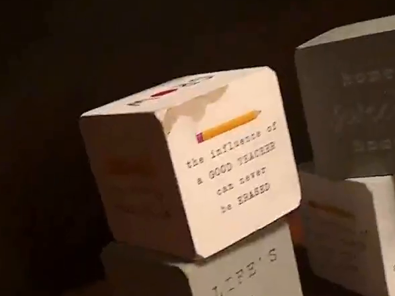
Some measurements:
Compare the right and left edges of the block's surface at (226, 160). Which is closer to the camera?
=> the left edge
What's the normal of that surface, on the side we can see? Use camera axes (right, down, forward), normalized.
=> [0.63, 0.01, -0.78]
